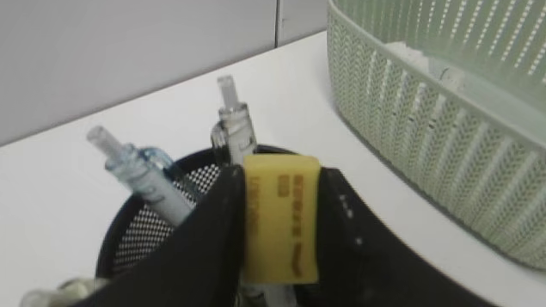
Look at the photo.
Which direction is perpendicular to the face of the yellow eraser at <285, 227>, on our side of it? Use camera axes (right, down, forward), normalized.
[0.02, 0.26, -0.97]
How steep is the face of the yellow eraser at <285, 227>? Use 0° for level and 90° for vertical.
56°
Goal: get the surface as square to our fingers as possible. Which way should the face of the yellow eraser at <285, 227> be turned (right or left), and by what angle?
turn it 1° left
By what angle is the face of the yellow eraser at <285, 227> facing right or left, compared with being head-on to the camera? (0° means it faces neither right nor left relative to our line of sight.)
3° right
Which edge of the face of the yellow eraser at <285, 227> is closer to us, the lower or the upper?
the upper edge
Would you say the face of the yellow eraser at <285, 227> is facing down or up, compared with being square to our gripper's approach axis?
up
